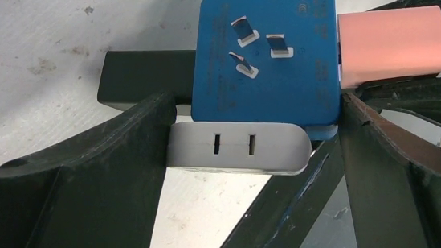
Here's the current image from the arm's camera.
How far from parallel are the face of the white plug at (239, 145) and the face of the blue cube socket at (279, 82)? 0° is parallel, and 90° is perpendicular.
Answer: 3°.
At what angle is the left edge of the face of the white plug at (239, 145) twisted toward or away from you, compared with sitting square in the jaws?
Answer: 5° away.
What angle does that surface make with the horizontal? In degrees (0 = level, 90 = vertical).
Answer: 62°.
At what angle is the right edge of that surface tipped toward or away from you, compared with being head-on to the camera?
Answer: 10° toward.
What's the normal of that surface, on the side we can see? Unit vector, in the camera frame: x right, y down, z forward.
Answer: x=-0.22, y=-0.12, z=-0.97
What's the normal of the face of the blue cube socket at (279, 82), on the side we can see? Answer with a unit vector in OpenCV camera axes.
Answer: x=-0.26, y=-0.15, z=-0.95
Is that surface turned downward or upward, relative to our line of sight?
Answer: Up.
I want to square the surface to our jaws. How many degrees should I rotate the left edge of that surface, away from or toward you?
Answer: Turn it 7° toward me.
